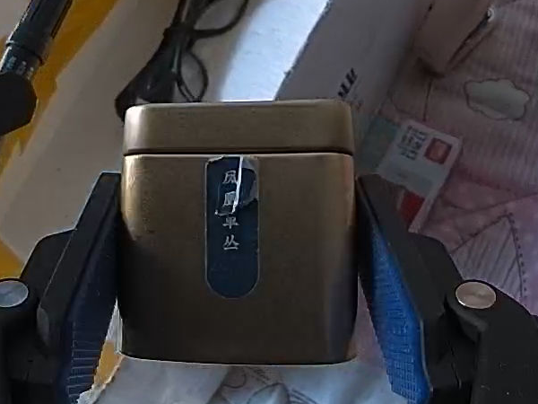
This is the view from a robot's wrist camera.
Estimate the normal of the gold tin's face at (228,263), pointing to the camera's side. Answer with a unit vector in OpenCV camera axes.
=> (-0.05, 0.00, -1.00)
